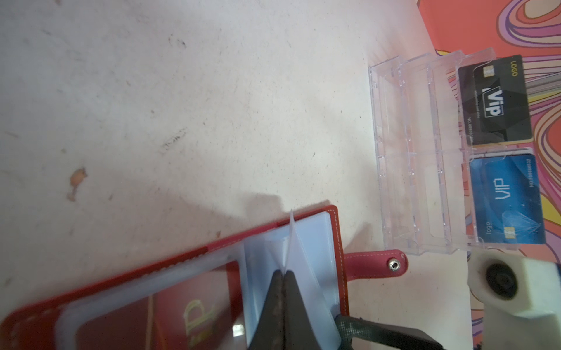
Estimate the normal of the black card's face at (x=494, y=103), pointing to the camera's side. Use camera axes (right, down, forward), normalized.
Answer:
(-0.40, -0.04, -0.91)
